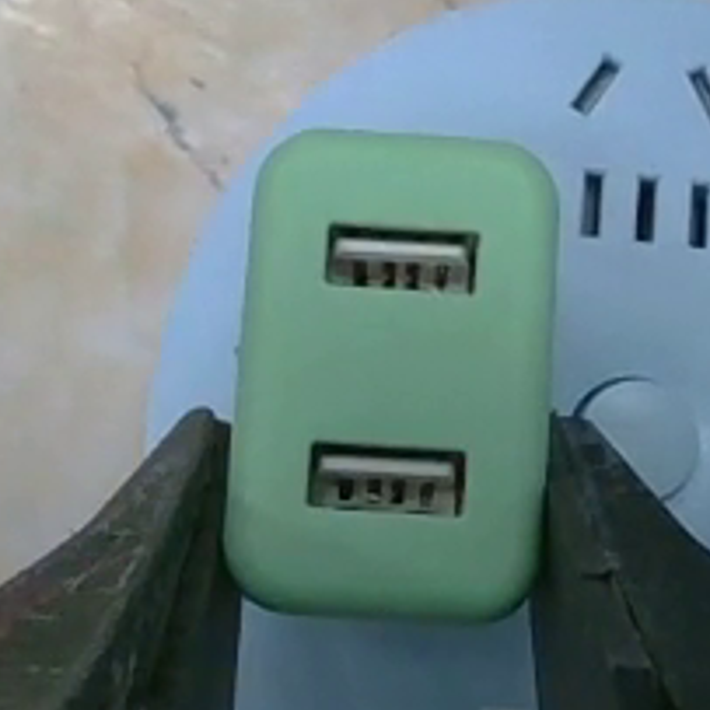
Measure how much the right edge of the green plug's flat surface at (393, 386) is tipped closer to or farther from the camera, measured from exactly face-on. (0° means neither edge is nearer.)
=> farther by 2°
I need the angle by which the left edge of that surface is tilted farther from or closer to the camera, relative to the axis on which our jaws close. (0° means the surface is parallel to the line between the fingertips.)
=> closer by 3°
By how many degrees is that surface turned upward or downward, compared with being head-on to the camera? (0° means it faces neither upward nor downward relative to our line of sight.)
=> up by 4°
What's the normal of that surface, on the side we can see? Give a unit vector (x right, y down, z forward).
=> x=0.00, y=-0.10, z=-1.00
